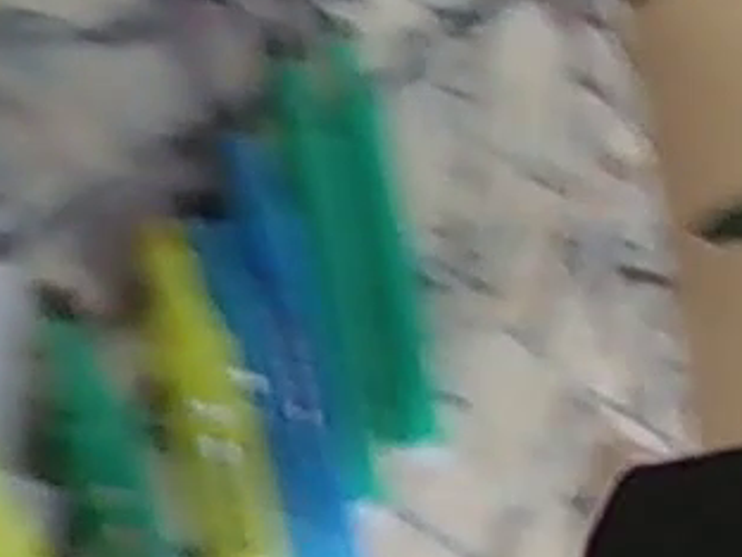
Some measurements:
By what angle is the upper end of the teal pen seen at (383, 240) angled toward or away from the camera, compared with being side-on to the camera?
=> 3° toward
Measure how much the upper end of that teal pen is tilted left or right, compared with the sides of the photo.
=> 10° left
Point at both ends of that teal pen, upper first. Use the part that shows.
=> (343, 36) and (416, 445)
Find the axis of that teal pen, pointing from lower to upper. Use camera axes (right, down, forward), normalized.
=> (-0.18, -0.98, -0.07)
